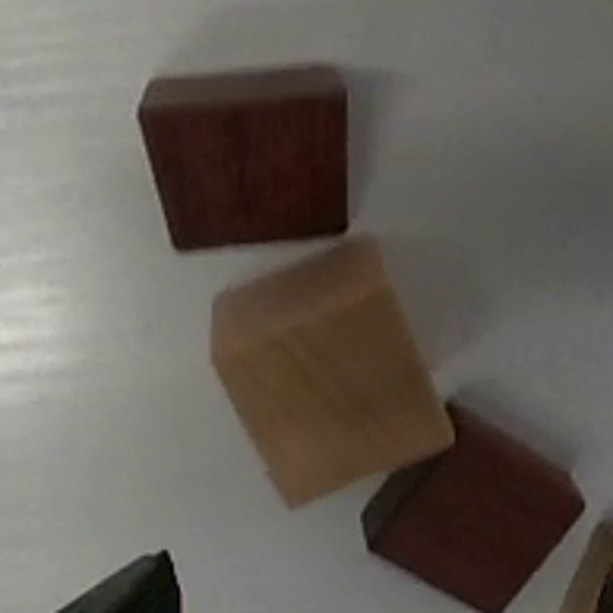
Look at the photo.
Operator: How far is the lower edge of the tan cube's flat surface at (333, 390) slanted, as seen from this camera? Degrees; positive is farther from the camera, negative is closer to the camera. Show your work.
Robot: Normal (right, down, forward): (0.07, 0.30, -0.95)
Result: 22
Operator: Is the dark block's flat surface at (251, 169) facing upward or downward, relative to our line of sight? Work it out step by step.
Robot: Normal (right, down, forward): (0.13, 0.86, -0.49)
Result: down
